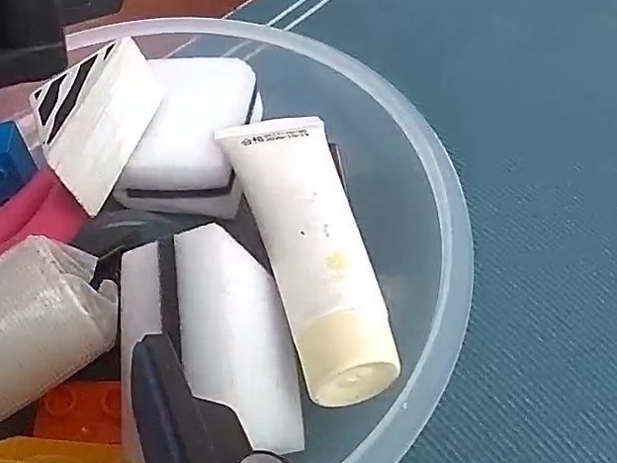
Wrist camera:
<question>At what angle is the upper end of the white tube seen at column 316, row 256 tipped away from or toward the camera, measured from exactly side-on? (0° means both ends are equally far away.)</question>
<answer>44 degrees away</answer>
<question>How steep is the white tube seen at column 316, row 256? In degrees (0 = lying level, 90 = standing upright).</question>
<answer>5 degrees</answer>
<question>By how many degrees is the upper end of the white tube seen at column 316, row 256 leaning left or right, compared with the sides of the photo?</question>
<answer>15 degrees left</answer>
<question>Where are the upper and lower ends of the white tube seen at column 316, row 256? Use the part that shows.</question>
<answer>column 271, row 110 and column 351, row 405</answer>
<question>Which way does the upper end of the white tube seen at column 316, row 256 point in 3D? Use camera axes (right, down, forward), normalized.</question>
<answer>(-0.21, -0.70, 0.69)</answer>
